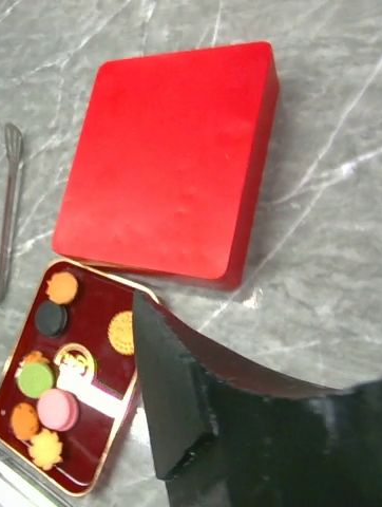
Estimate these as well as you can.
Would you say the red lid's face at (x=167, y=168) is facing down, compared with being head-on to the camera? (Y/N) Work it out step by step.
Normal (right, down, forward): [-0.25, -0.25, -0.93]
Result: N
